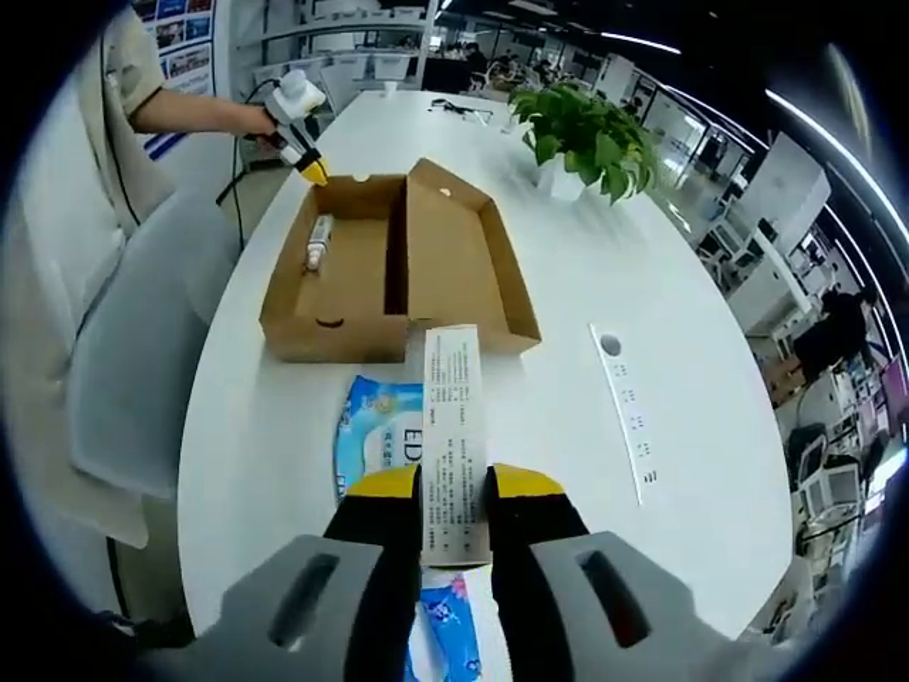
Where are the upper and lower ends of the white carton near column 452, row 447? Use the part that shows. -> column 452, row 326 and column 454, row 566
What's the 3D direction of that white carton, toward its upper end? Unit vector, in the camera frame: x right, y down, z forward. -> x=-0.01, y=-0.83, z=0.56
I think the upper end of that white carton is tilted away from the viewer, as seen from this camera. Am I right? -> Yes
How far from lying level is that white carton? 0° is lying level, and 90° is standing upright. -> 1°
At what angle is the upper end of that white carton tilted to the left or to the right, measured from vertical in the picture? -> 0°
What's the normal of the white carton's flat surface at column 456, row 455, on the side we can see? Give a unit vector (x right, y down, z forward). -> x=-0.03, y=-0.55, z=-0.83
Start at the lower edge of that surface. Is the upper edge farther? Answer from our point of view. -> Yes
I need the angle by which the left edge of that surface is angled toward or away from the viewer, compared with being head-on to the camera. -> 1° away from the viewer
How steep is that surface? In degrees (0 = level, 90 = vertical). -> 11°
